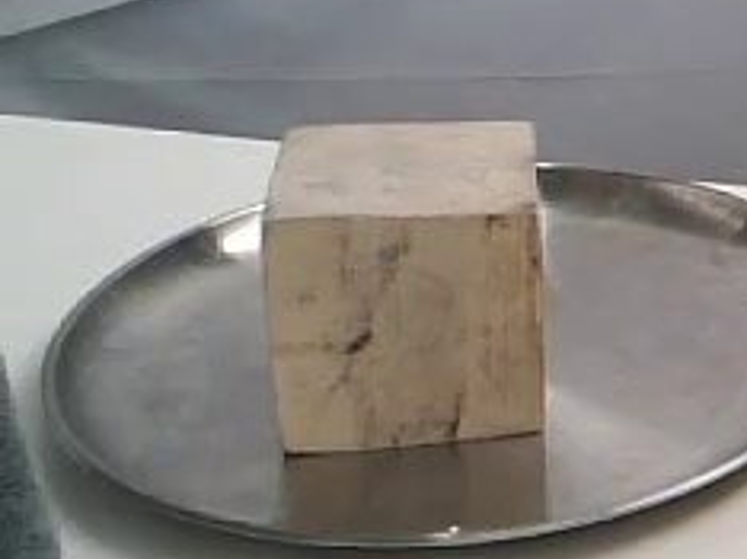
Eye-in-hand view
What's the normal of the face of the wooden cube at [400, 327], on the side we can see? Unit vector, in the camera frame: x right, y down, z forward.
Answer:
x=-0.03, y=0.42, z=-0.91
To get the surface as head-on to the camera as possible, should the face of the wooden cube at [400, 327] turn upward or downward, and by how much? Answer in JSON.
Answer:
{"turn": "up", "degrees": 26}
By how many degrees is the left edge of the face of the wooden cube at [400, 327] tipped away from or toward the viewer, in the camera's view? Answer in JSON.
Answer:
{"direction": "away", "degrees": 1}
